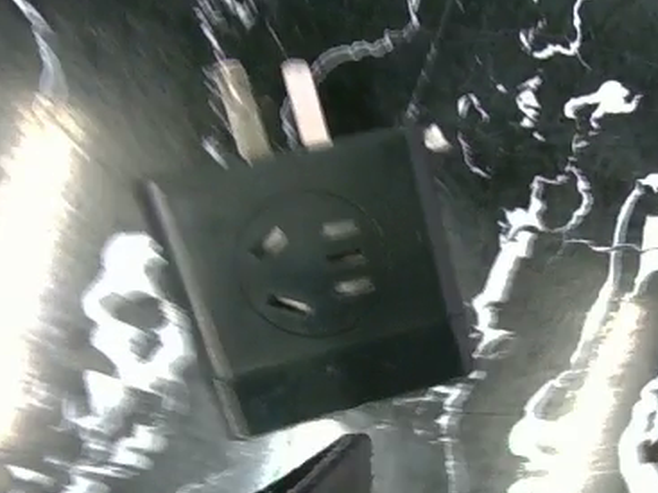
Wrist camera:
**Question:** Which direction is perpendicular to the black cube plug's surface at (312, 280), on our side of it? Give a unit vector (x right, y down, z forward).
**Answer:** (0.00, 0.11, -0.99)

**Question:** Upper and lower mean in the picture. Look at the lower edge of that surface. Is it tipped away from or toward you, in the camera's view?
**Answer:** away

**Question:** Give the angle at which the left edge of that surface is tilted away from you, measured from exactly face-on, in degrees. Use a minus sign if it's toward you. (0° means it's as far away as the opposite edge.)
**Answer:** 1

